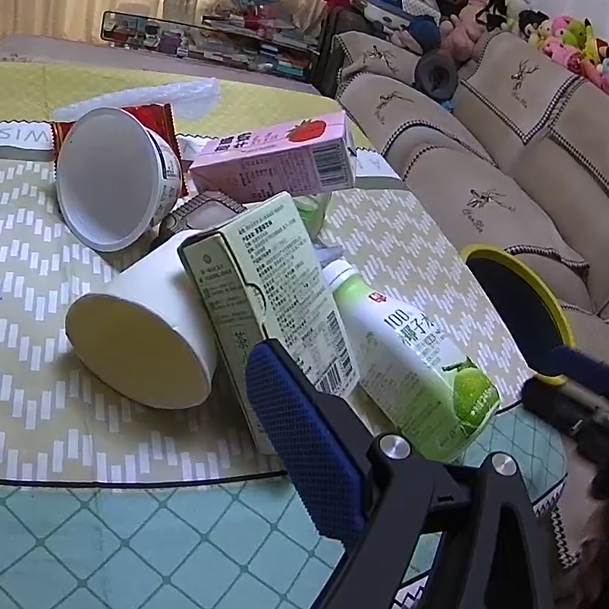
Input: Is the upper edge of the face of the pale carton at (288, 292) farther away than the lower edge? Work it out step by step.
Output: Normal (right, down, forward): [0.82, -0.21, -0.53]
Result: Yes
